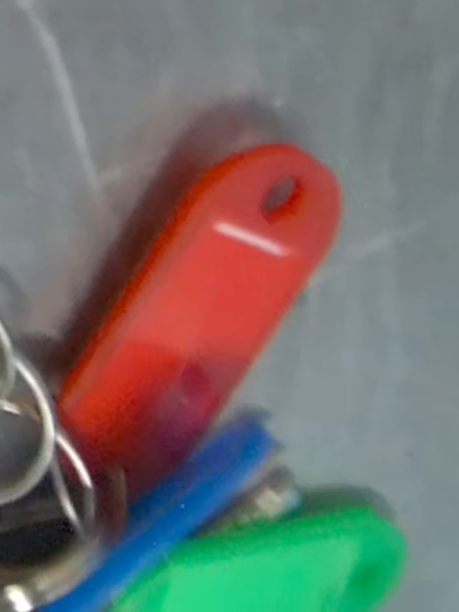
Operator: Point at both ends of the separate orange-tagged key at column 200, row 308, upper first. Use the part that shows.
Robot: column 306, row 153 and column 94, row 463
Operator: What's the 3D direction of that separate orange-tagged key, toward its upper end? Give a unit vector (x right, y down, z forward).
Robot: x=0.58, y=-0.80, z=-0.16
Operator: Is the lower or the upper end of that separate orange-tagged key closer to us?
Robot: upper
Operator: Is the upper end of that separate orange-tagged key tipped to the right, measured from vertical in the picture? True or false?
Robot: true
